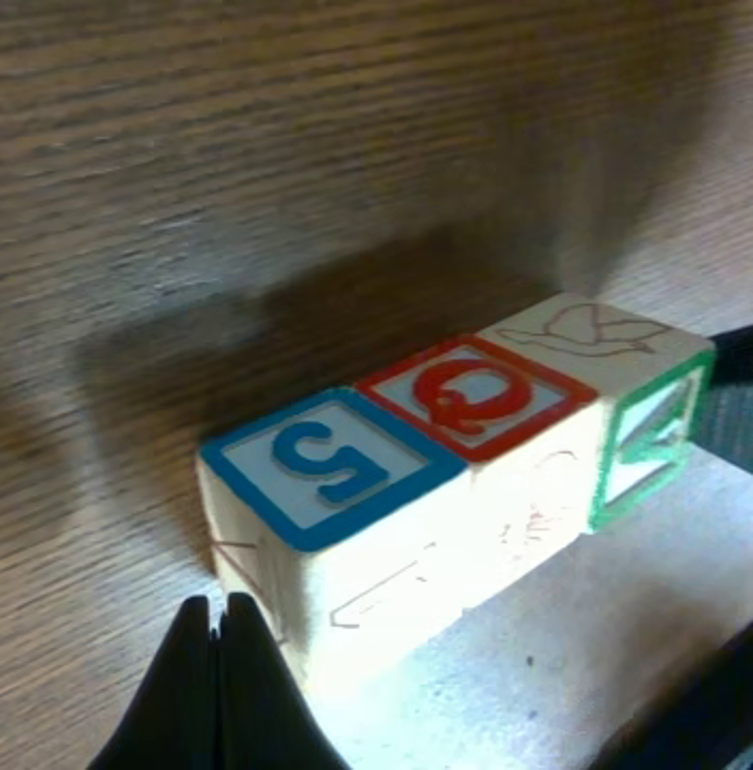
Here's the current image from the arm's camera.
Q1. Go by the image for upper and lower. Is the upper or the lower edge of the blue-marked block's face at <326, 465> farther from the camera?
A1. upper

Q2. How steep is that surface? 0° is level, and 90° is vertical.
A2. 86°

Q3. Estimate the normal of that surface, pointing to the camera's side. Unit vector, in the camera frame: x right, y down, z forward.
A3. x=0.01, y=-0.82, z=-0.58

